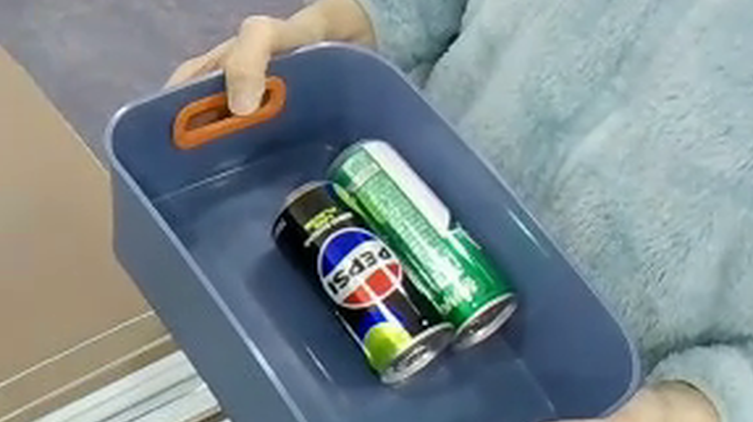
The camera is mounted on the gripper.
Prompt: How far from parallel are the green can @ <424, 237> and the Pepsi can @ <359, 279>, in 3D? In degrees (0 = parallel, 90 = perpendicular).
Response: 3°.

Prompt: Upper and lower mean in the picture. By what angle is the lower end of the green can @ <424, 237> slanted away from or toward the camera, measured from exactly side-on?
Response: 19° toward.

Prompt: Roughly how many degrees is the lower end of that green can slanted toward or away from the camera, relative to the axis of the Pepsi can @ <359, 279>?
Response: 3° away.

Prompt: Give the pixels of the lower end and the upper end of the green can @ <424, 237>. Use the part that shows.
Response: <498, 328> and <346, 149>

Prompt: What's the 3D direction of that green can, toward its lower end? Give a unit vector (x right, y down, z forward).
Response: (0.60, 0.71, -0.37)

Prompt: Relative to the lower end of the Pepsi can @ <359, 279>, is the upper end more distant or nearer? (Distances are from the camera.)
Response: More distant.

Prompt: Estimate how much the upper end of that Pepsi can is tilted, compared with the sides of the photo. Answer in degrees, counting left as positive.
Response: 36

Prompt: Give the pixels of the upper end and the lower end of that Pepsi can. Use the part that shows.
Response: <293, 192> and <422, 368>

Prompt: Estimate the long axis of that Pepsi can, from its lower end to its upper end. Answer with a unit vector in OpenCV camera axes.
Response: (-0.56, -0.72, 0.41)

